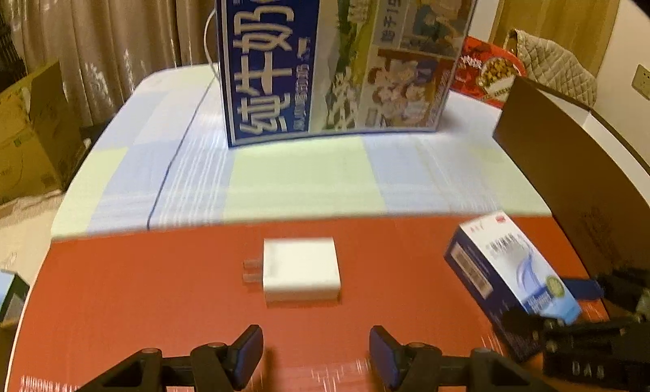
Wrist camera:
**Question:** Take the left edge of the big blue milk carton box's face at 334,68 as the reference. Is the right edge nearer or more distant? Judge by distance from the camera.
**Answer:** more distant

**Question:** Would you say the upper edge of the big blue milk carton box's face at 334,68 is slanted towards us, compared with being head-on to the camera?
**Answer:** yes

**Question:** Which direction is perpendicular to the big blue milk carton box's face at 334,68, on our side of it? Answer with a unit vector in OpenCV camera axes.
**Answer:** x=0.30, y=0.67, z=-0.68

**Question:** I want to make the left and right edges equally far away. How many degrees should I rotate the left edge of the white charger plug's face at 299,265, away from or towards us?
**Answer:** turn it 1° away from us

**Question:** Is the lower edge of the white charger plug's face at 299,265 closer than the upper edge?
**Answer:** yes

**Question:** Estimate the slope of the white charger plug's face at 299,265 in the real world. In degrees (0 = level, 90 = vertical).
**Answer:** 1°

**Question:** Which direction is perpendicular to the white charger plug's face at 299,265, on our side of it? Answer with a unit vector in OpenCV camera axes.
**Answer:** x=0.08, y=-0.74, z=-0.67

